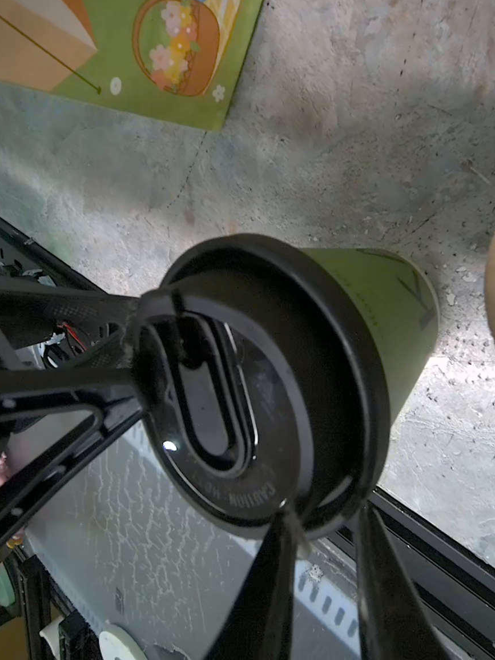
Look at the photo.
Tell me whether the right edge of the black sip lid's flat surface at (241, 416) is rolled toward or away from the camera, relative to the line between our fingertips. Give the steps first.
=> Normal (right, down, forward): x=-0.63, y=0.26, z=-0.73
Line between the fingertips: x=0.98, y=0.00, z=-0.18
Result: Toward.
